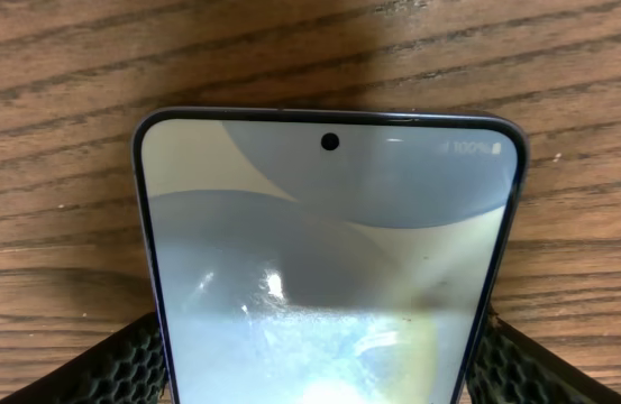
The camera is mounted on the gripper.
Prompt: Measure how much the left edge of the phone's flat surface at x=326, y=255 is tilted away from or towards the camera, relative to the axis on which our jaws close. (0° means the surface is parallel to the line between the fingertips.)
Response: 1 degree away from the camera

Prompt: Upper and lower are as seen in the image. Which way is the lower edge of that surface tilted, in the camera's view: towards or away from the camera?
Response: Away from the camera

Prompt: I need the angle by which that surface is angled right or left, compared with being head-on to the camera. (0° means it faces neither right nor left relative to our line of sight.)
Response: 3 degrees right

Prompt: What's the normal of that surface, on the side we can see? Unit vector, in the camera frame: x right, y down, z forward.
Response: [0.00, 0.35, -0.94]

